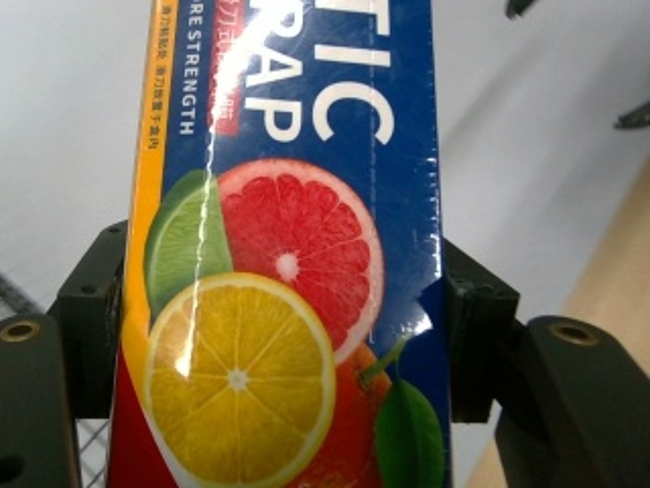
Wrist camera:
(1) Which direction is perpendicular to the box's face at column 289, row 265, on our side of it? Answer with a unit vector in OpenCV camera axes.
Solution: [0.22, -0.23, -0.95]
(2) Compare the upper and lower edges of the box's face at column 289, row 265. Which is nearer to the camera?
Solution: lower
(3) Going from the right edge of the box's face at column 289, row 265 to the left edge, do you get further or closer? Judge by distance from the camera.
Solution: closer
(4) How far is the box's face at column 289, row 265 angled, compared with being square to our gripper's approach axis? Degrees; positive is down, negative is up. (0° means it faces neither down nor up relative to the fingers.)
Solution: -31
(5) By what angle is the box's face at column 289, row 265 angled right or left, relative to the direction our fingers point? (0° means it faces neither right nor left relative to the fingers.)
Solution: 0 degrees
